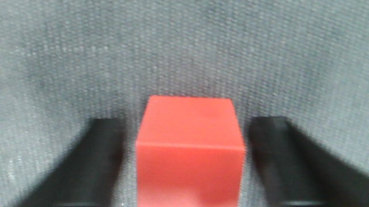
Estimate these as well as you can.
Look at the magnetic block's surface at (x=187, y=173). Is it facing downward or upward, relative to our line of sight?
down

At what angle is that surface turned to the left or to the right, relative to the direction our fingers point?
2° left

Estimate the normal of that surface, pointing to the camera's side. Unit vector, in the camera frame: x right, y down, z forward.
x=-0.03, y=0.49, z=-0.87

